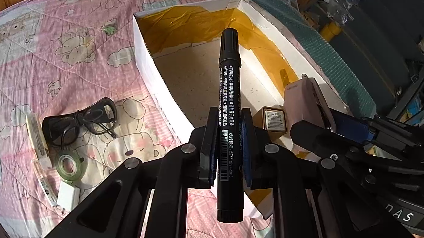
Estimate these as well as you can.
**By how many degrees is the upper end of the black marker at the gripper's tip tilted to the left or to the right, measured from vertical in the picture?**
0 deg.

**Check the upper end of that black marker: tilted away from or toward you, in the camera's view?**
Away.

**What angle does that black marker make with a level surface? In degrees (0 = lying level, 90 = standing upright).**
4 deg.

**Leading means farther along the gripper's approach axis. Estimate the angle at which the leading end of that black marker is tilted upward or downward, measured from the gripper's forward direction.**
39 deg up.

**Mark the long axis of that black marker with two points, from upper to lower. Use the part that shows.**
(229, 28) and (230, 222)

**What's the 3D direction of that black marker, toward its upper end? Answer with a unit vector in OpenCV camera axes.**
(0.04, -0.95, 0.32)

